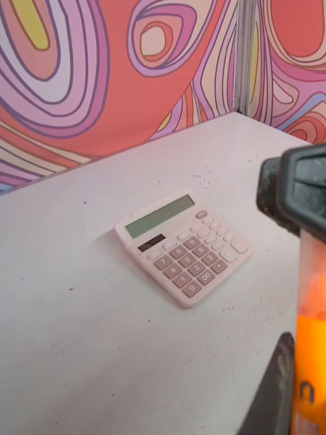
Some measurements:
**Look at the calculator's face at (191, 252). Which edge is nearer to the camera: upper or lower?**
lower

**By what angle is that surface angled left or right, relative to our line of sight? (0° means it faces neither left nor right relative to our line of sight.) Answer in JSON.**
{"direction": "right", "degrees": 3}

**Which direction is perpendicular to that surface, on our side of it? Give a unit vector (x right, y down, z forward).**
x=0.00, y=-0.70, z=-0.72

